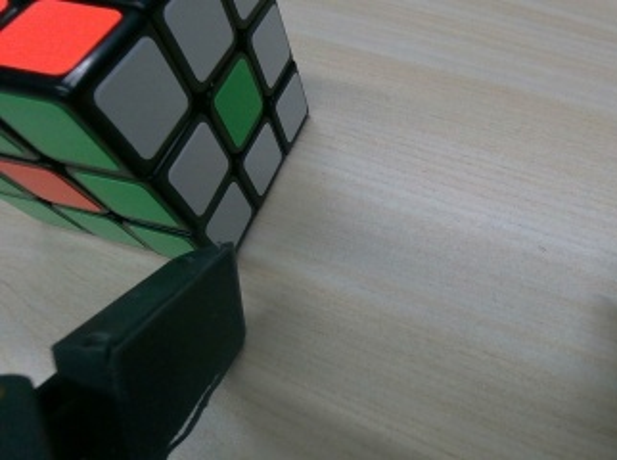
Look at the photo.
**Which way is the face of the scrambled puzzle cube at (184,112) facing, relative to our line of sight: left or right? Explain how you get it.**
Normal (right, down, forward): [0.91, 0.21, -0.36]
Result: right

